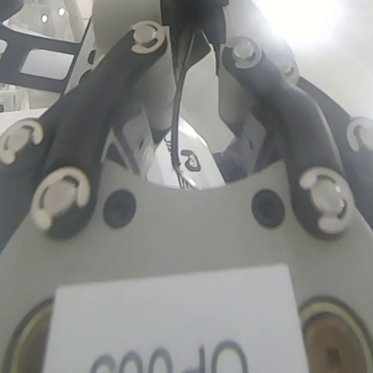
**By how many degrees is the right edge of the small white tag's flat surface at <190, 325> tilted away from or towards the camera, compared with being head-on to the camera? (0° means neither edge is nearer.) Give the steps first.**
Normal (right, down, forward): (0.03, -0.14, -0.99)
Result: away from the camera by 3°

